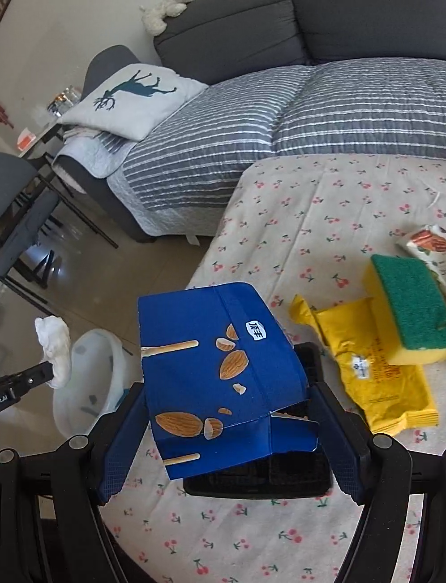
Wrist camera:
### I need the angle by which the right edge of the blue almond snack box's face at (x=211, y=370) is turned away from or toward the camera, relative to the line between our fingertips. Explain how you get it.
Normal (right, down, forward): x=0.05, y=-0.79, z=-0.61
Line between the fingertips: x=1.00, y=0.00, z=-0.03
Result: away by 4 deg

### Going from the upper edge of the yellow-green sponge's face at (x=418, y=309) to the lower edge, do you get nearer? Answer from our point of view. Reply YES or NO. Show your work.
Normal (right, down, forward): x=-0.02, y=-0.63, z=-0.78
Result: YES

